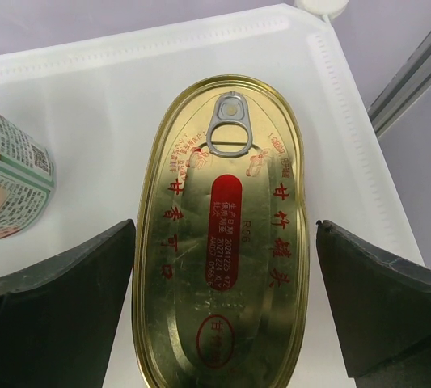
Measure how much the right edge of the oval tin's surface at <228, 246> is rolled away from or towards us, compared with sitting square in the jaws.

towards by 1°

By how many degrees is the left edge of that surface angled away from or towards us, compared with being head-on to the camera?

away by 1°

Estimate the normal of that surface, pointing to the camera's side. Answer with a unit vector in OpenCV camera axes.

x=-0.06, y=-0.28, z=-0.96

